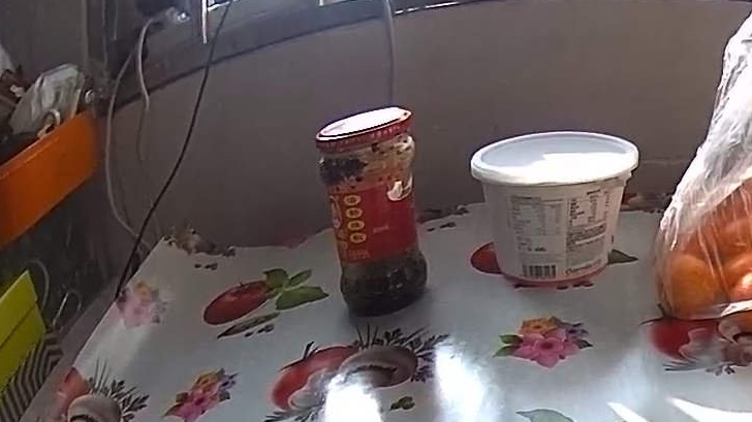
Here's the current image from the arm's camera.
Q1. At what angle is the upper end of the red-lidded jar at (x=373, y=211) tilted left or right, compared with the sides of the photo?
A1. 6 degrees left

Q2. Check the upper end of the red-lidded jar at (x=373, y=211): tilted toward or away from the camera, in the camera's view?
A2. toward

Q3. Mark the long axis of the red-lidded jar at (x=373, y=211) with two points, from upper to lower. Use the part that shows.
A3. (x=366, y=109) and (x=387, y=313)

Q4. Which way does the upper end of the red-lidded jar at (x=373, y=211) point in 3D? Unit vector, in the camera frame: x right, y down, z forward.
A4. [-0.15, -0.94, -0.32]

